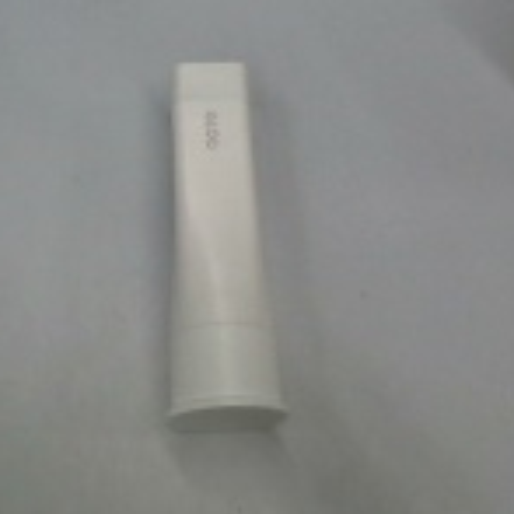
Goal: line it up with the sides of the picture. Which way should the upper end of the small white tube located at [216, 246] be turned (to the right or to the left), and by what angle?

Turn it 3 deg to the right.

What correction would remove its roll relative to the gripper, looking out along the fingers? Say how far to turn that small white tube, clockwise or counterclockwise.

Turn it 4 deg clockwise.

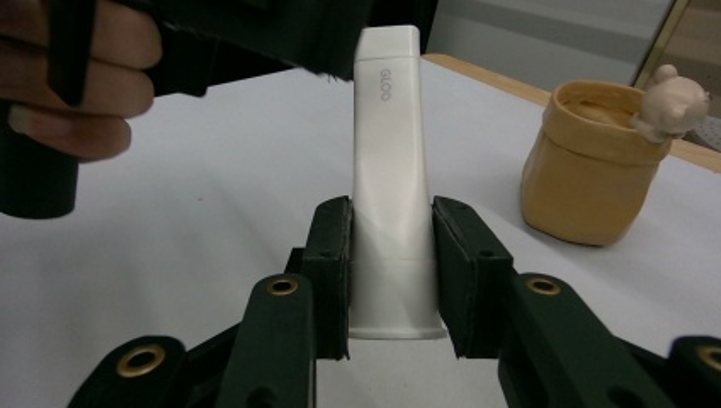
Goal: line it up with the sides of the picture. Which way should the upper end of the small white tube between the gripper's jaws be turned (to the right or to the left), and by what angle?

Turn it 3 deg to the right.

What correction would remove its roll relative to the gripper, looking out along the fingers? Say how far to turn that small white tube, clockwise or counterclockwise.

Turn it 2 deg clockwise.

